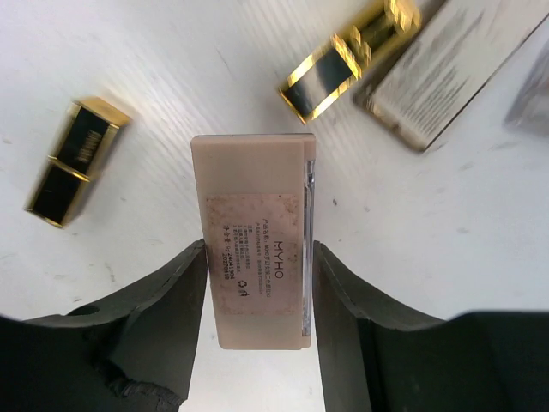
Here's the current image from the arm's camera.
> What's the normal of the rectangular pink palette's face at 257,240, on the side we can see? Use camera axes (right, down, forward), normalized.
[-0.02, 0.39, -0.92]
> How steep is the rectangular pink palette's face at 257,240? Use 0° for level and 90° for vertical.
1°
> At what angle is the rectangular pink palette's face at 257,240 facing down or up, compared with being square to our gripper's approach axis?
27° up
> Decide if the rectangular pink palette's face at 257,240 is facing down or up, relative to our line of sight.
down
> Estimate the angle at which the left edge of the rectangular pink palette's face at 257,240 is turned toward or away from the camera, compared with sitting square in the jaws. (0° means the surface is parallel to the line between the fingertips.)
1° away
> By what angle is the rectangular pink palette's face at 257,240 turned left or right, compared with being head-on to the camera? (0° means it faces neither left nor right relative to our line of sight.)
4° left
